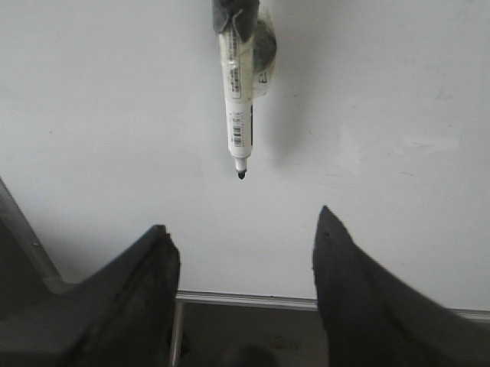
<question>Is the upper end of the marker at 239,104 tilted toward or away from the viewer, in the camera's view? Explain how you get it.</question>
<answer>Ends: upper 236,24; lower 241,179
Axis, lower to upper (right, down, forward): x=-0.01, y=-0.56, z=-0.83
Result: toward</answer>
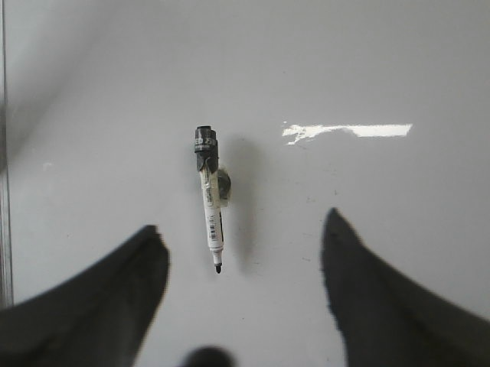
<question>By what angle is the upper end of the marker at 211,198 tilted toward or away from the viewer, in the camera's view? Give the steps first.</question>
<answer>Ends: upper 203,126; lower 219,273
Axis, lower to upper (right, down, forward): x=-0.10, y=-0.98, z=-0.18
Result: 12° toward</answer>
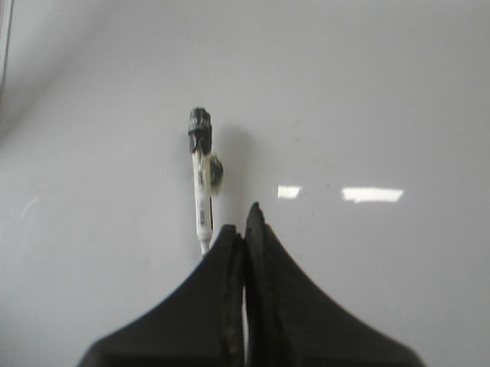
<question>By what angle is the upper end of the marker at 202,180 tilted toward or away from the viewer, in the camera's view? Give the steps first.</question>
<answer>Ends: upper 200,108; lower 204,254
Axis, lower to upper (right, down, forward): x=-0.03, y=-1.00, z=-0.01
Result: 0°</answer>
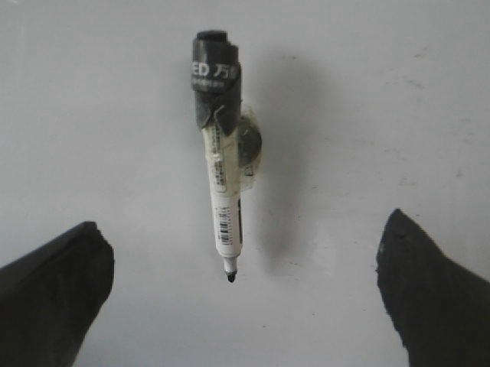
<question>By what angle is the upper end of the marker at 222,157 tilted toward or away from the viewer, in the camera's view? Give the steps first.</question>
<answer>Ends: upper 210,30; lower 232,281
Axis, lower to upper (right, down, forward): x=-0.05, y=-0.84, z=-0.53
Result: 31° toward</answer>
